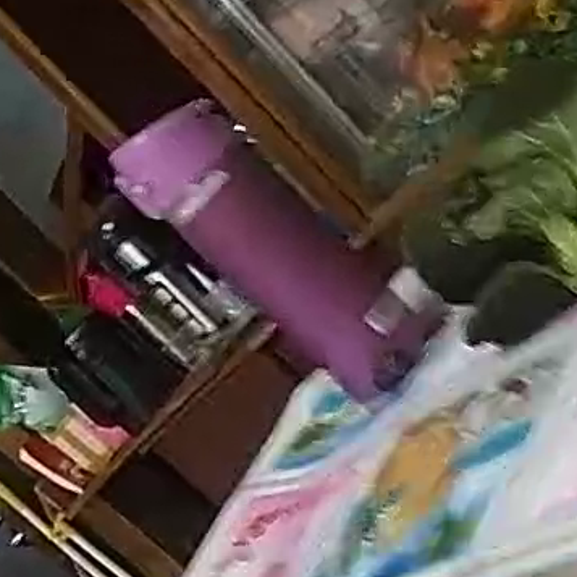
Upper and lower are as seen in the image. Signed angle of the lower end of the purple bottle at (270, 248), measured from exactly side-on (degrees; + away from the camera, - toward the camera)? 3
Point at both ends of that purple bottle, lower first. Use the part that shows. (399, 382) and (143, 117)
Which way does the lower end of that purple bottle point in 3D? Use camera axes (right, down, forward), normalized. [0.69, 0.71, 0.10]
